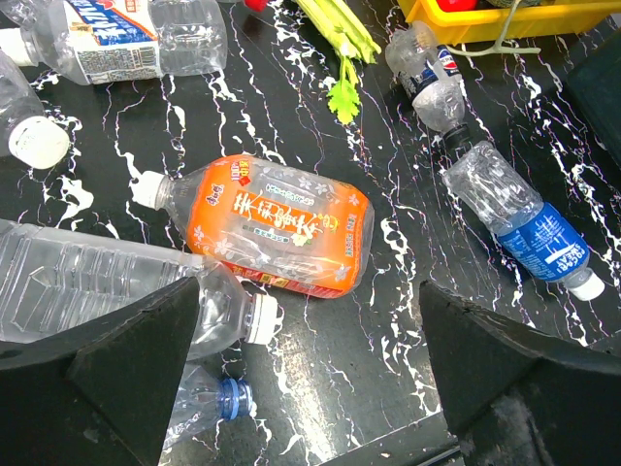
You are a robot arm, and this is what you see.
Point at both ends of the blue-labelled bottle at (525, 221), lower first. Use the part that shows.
(597, 296) and (462, 156)
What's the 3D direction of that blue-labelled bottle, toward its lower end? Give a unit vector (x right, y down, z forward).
x=0.65, y=0.75, z=-0.15
